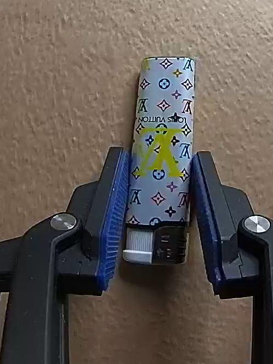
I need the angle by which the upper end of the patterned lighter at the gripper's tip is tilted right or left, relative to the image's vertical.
2 degrees right
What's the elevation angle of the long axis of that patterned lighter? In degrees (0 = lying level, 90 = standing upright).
3 degrees
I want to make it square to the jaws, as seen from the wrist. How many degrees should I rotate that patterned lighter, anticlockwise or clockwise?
turn it 3 degrees anticlockwise
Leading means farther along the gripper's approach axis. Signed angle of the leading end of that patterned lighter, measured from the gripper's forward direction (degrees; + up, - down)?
47
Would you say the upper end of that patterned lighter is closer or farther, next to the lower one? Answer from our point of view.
farther
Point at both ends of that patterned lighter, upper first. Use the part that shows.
(164, 56) and (157, 264)
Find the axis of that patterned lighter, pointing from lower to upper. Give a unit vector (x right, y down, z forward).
x=0.06, y=-0.99, z=0.16
